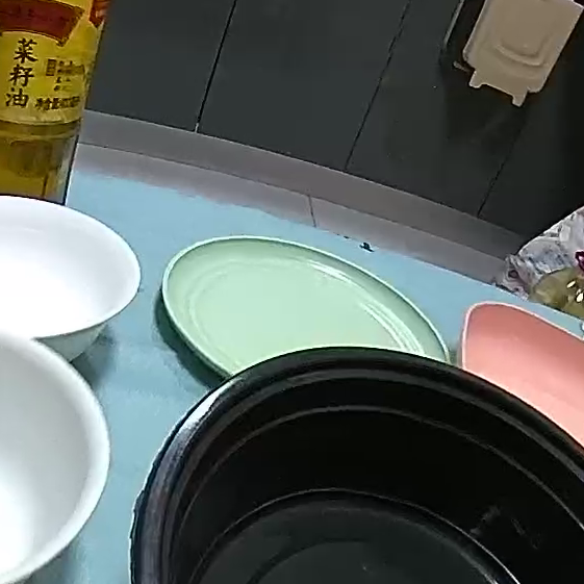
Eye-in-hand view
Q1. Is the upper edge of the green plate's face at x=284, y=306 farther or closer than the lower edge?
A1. farther

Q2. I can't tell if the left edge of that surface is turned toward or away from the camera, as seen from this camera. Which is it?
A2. toward

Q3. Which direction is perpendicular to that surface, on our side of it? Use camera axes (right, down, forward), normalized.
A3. x=0.31, y=-0.79, z=-0.53

